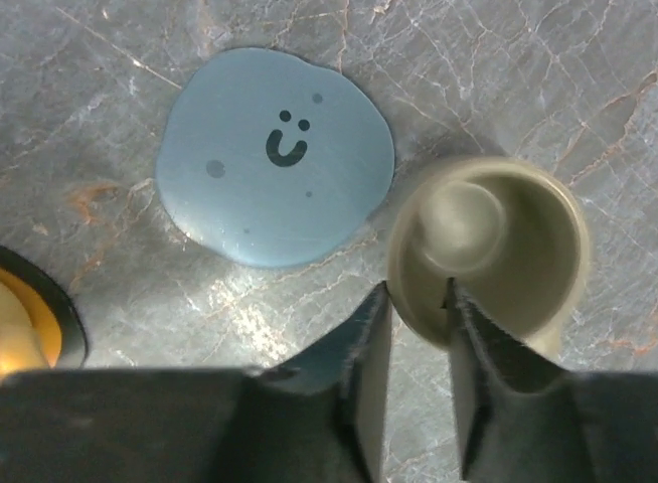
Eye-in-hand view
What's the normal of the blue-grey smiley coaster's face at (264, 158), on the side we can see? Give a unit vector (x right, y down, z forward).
[-0.05, 0.27, -0.96]
